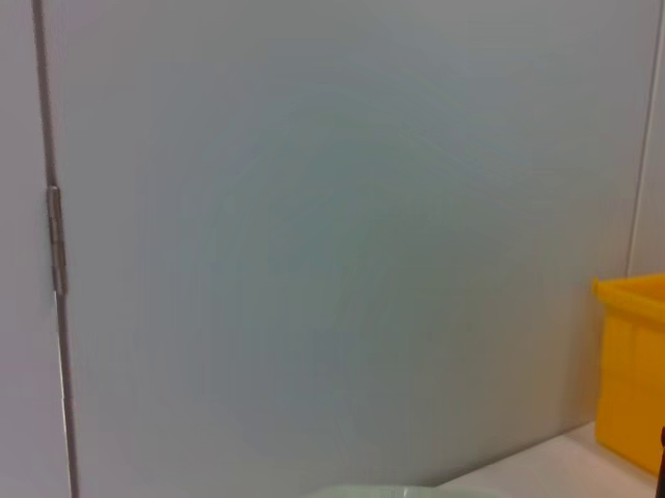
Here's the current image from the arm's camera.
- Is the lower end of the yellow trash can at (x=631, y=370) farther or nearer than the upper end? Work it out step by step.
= Ends: lower (x=627, y=469); upper (x=635, y=274)
Axis, upper to lower (right, down, forward): (0.08, 0.97, 0.25)
Result: farther
